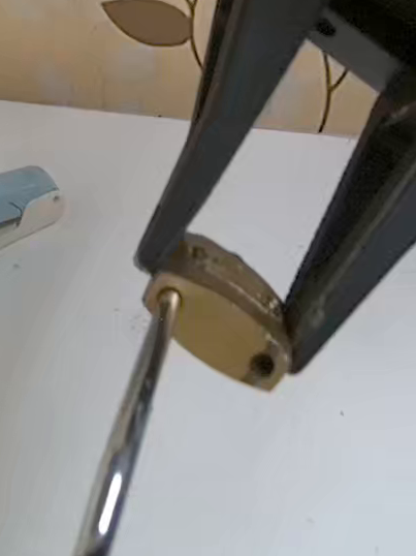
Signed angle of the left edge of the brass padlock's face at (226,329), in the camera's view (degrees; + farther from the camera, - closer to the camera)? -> 1
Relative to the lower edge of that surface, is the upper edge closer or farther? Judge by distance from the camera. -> closer
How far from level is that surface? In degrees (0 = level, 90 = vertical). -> 62 degrees
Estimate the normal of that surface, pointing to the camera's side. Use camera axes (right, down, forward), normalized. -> x=-0.05, y=0.34, z=-0.94
